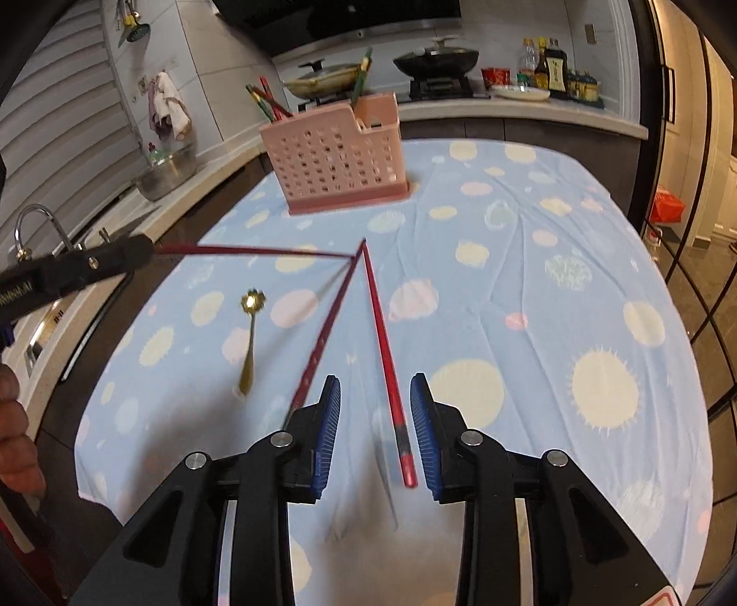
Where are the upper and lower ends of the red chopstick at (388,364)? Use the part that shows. (363,240) and (411,487)
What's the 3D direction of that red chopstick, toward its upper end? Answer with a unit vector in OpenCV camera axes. x=-0.12, y=-0.69, z=0.71
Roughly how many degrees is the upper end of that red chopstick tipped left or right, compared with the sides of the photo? 11 degrees left
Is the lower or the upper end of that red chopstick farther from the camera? the upper end
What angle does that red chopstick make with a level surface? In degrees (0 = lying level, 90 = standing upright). 0 degrees
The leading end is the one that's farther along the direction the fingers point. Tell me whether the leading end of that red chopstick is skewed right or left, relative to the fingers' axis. left
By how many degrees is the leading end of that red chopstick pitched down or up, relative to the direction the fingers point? 31 degrees up
